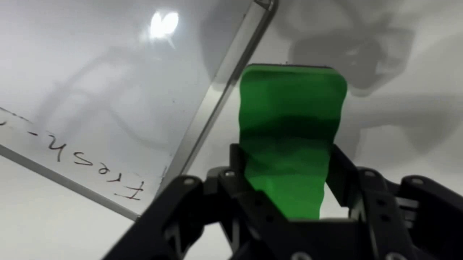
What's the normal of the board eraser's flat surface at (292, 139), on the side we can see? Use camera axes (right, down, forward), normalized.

(-0.10, 0.35, -0.93)

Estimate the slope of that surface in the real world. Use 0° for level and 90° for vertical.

8°

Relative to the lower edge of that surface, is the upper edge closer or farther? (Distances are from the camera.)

Closer

